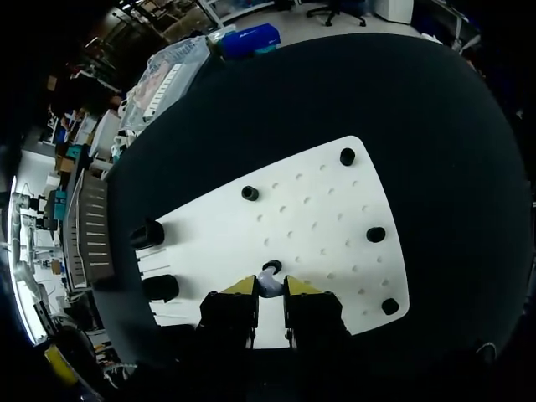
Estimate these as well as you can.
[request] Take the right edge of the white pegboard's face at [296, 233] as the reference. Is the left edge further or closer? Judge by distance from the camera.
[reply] Further
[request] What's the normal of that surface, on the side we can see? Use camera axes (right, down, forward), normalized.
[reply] (-0.32, -0.14, -0.94)
